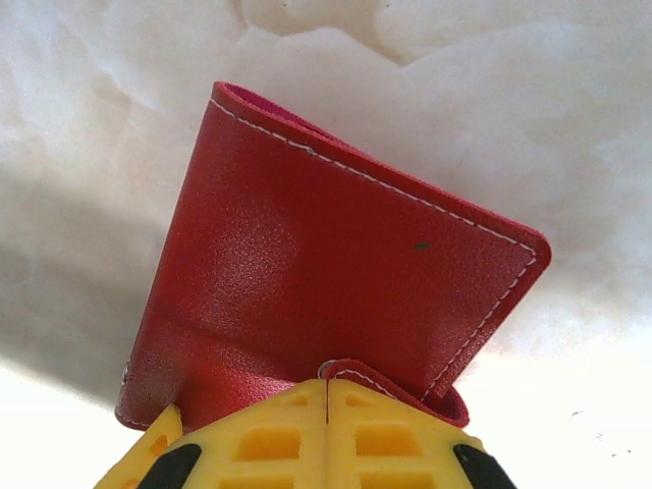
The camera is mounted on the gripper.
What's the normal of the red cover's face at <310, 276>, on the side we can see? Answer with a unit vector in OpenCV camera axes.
x=-0.15, y=0.40, z=-0.90

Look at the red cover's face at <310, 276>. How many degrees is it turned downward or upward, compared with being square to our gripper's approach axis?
upward by 1°

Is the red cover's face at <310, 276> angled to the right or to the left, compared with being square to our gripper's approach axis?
to the left

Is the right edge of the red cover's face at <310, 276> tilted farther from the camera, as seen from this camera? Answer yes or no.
no

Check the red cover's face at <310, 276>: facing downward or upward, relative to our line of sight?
downward

